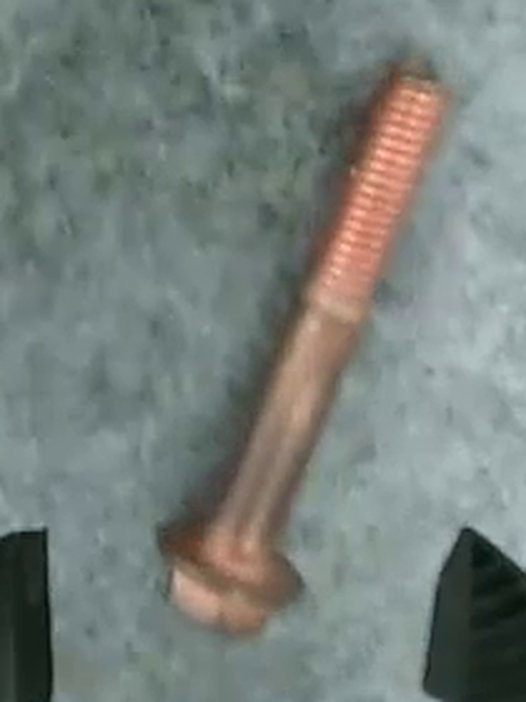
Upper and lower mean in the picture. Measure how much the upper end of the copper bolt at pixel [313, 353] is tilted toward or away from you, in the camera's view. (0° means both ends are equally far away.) 12° toward me
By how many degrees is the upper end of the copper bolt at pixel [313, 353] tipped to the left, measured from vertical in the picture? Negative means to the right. -22
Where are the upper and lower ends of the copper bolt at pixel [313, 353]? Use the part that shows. [429, 72] and [202, 623]
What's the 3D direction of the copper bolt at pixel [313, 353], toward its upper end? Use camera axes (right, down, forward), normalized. x=0.36, y=-0.91, z=-0.21
